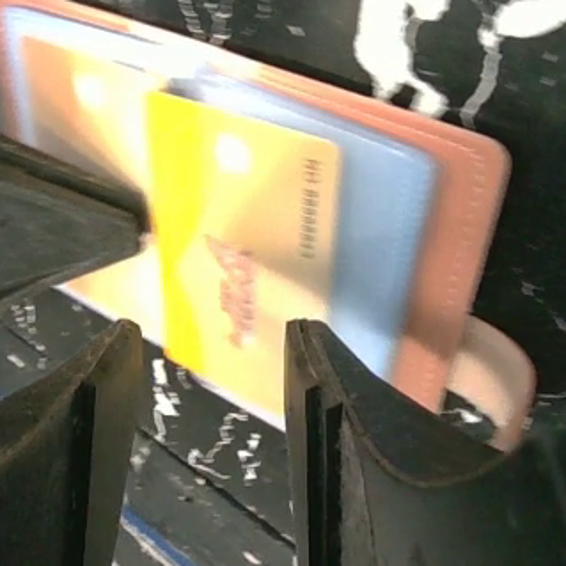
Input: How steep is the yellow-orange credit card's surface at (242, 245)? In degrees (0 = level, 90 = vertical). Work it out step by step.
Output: Normal (right, down, forward): (-0.55, 0.46, -0.69)
Up: (-0.60, 0.46, -0.65)
Result: 4 deg
